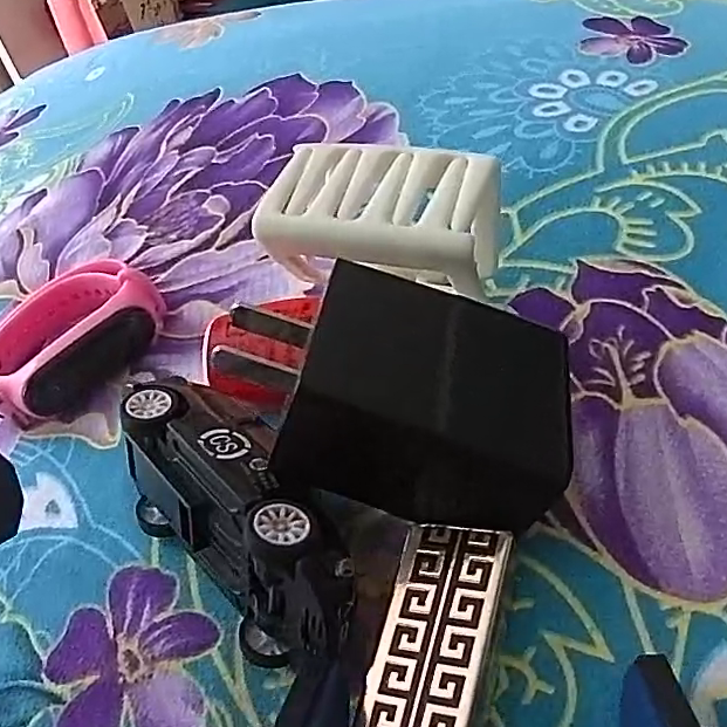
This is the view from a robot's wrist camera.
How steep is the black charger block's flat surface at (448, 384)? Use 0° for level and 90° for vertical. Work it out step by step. Normal (right, down, forward): x=0.28, y=-0.59, z=-0.76
Up: x=-0.26, y=-0.65, z=-0.71
Result: 31 degrees.
